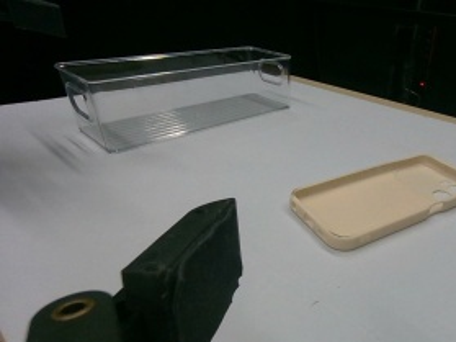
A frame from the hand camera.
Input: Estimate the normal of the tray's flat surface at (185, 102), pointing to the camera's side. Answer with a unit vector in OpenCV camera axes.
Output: x=0.55, y=0.35, z=-0.76
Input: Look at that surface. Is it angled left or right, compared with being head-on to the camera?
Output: Right
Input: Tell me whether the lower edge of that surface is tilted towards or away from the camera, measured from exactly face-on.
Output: Away from the camera
